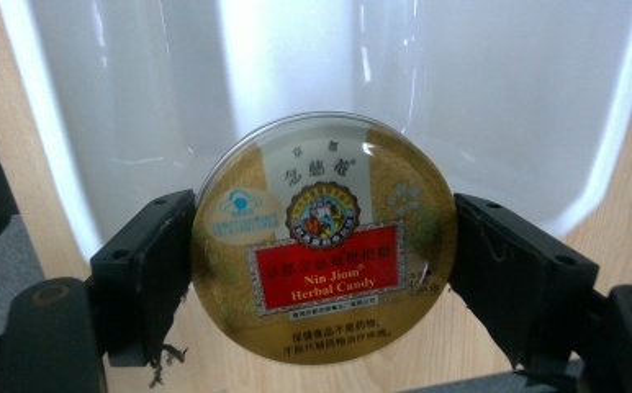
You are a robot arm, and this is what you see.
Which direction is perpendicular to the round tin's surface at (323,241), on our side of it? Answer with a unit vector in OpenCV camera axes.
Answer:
(0.18, 0.28, -0.94)
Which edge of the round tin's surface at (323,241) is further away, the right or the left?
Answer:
Right.
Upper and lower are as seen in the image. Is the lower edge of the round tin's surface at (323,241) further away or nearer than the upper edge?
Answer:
Further away.
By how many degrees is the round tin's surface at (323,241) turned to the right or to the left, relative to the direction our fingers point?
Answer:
5° right.
